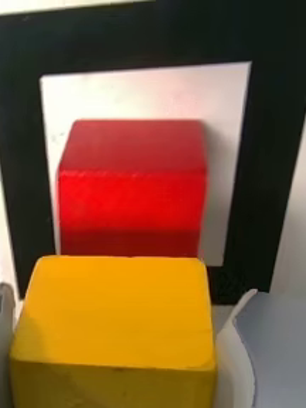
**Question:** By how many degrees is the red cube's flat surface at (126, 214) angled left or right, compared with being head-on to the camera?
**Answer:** left by 4°

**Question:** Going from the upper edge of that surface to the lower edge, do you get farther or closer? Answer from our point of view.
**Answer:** farther

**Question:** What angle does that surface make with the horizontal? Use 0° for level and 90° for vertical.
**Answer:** 3°

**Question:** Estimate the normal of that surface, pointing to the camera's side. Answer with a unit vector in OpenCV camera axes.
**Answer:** (-0.02, 0.41, -0.91)

